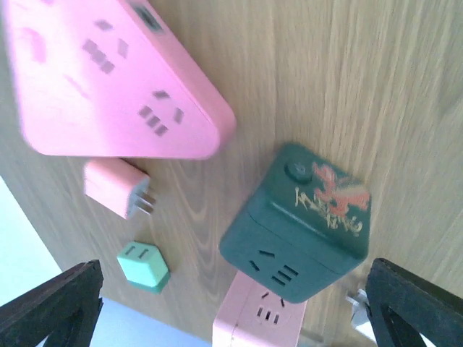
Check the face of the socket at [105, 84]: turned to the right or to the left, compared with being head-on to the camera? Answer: left
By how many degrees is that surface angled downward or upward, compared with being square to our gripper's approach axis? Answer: 2 degrees down
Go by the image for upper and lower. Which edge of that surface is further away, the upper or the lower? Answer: lower
